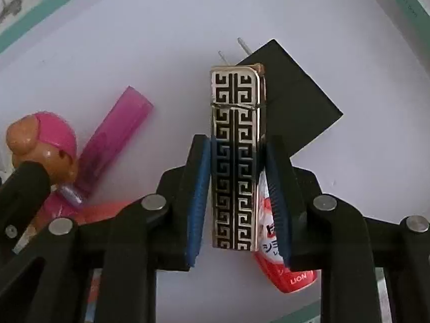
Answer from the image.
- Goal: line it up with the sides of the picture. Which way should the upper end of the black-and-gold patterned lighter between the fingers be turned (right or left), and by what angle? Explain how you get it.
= Ends: upper (x=241, y=63); lower (x=231, y=250)
Result: Turn it left by 3 deg.
